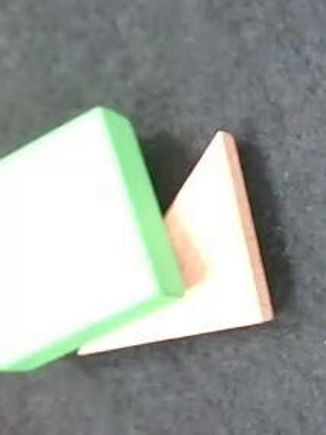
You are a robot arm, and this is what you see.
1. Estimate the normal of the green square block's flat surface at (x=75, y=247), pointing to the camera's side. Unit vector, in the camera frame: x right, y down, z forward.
x=-0.57, y=-0.15, z=-0.81
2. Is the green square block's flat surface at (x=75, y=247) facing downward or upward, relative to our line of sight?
up
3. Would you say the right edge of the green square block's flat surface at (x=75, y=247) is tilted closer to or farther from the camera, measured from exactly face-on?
closer
